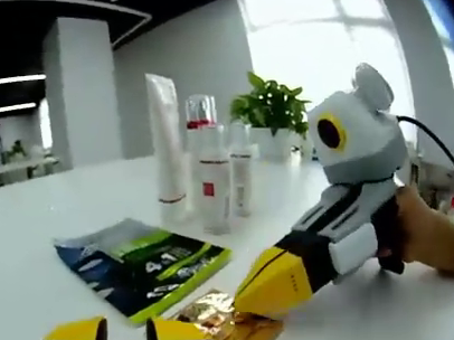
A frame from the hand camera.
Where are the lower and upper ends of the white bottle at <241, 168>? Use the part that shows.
<241, 215> and <238, 122>
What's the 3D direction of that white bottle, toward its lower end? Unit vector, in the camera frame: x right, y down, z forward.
(0.03, 0.99, 0.13)
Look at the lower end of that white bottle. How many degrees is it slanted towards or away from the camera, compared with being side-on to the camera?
8 deg away from the camera
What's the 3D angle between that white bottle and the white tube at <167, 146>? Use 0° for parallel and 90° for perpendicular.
2 deg
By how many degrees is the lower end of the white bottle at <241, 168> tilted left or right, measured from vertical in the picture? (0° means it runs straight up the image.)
2 deg right
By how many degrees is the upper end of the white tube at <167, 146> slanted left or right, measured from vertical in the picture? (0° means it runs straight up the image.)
7 deg left
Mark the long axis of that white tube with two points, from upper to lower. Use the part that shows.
<156, 73> and <175, 221>
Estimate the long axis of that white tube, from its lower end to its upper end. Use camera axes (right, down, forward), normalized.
(-0.04, -0.98, -0.17)
